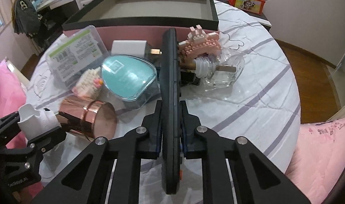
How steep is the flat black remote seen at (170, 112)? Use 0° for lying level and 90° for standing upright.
2 deg
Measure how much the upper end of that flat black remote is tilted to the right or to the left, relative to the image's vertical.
1 deg to the left
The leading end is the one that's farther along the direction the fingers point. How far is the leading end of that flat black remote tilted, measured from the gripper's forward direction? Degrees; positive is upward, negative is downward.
38
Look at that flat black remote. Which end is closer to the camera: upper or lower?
the lower end
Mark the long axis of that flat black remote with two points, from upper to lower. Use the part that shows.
(169, 28) and (171, 194)
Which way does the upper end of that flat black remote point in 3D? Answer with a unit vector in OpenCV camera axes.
(-0.02, -0.91, 0.42)
